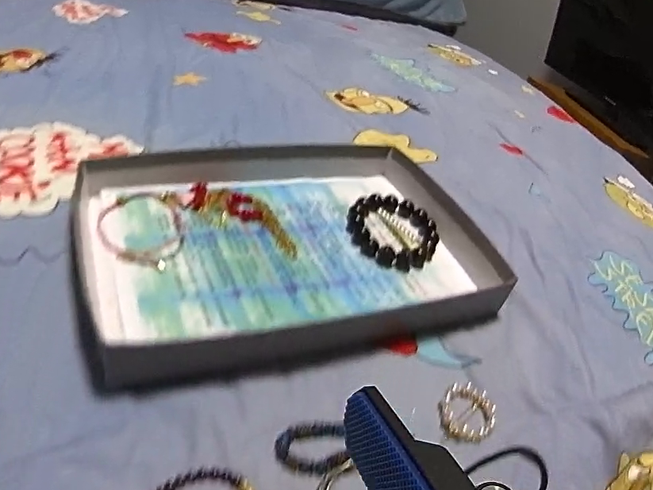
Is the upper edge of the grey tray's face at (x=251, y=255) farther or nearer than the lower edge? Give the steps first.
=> Normal (right, down, forward): [0.26, -0.76, -0.60]
Result: farther
